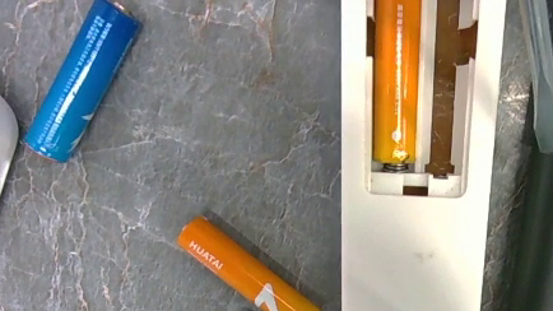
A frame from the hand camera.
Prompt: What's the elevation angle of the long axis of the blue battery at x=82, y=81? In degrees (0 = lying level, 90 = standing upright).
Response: 0 degrees

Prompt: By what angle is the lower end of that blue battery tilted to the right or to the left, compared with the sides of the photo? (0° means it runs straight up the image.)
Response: left by 27 degrees

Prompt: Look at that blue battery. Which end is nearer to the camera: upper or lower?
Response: upper

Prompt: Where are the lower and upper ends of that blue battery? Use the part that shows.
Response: x=44, y=156 and x=120, y=5

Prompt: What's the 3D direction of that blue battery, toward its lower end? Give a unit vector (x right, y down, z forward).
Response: x=-0.55, y=0.82, z=0.18

